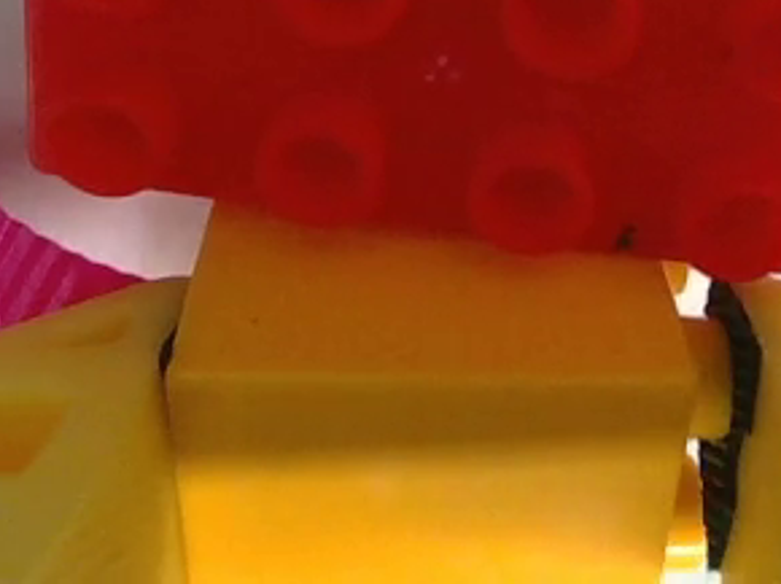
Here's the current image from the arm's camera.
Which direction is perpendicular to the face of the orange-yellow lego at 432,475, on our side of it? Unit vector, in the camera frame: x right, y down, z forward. x=0.00, y=0.60, z=-0.80
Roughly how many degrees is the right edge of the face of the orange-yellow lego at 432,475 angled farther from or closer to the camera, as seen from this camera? farther by 3°
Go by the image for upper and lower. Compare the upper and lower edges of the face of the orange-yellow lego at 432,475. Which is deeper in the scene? lower
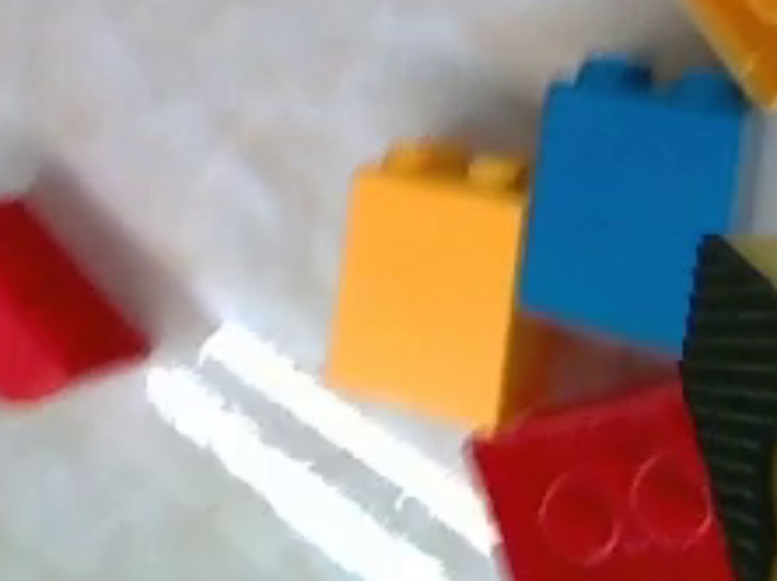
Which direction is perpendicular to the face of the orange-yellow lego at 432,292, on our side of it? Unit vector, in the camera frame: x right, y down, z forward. x=-0.38, y=0.13, z=-0.92
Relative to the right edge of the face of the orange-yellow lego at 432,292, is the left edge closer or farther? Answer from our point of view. farther
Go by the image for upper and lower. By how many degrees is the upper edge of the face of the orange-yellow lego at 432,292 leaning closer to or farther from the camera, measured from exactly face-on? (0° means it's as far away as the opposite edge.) closer by 8°
